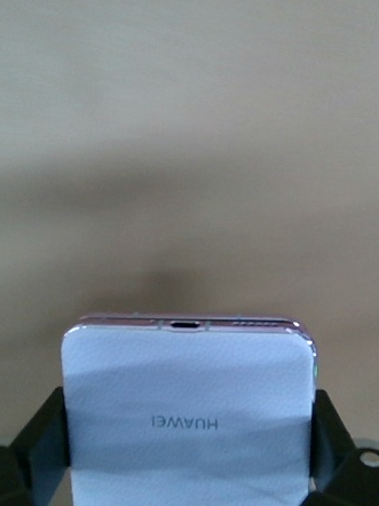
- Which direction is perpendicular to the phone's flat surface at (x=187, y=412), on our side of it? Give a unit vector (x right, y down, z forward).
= (-0.11, 0.19, -0.98)
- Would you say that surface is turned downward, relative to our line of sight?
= Yes
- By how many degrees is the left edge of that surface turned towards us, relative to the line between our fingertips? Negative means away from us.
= -2
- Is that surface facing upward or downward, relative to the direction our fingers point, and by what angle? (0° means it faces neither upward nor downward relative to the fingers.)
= 4° down
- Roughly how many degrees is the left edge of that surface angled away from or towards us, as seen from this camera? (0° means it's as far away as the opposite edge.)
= 7° away
